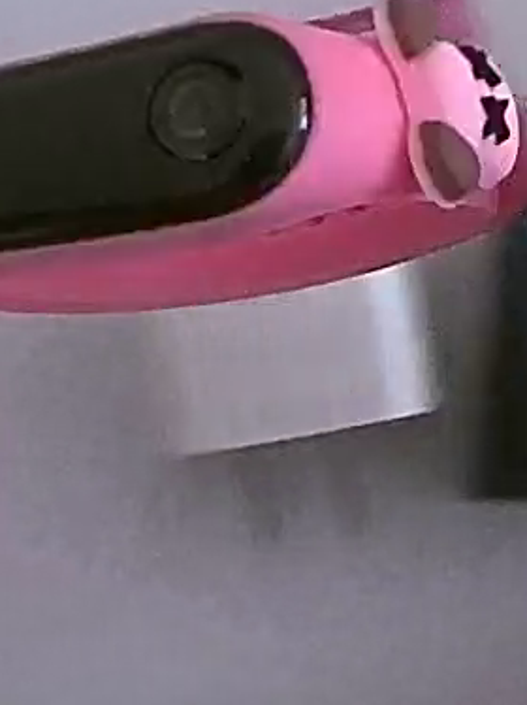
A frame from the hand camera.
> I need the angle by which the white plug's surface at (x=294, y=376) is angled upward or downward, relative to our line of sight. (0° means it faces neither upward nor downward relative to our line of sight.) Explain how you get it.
Normal (right, down, forward): x=-0.07, y=-0.06, z=-1.00
Result: 3 degrees upward
